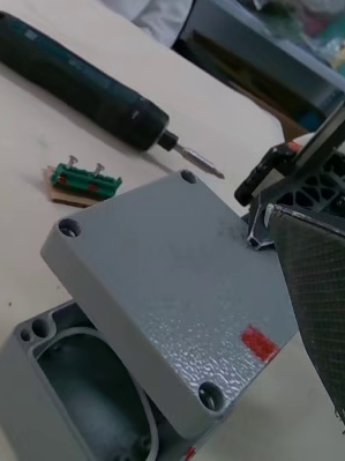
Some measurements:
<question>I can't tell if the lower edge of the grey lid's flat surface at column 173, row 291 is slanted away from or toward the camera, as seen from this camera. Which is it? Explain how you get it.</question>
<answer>Normal (right, down, forward): x=0.50, y=-0.62, z=-0.60
Result: Toward</answer>
